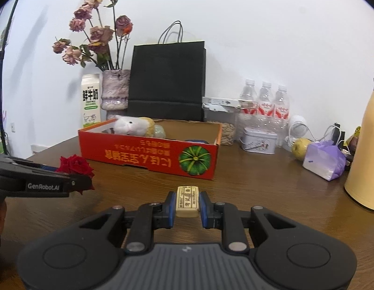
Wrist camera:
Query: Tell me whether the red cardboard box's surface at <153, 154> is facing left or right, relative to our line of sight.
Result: Left
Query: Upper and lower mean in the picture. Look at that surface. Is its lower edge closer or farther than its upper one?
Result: Farther
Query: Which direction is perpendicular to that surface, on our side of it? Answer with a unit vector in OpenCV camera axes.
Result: [-0.21, 0.32, -0.92]
